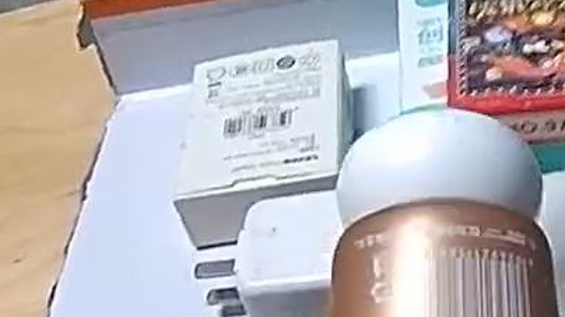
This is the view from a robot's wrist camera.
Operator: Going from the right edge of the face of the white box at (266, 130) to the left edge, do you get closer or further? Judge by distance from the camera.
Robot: Further
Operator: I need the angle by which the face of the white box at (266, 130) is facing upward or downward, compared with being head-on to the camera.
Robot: 51 degrees up
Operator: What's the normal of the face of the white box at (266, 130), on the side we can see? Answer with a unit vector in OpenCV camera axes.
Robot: [-0.25, -0.73, -0.63]
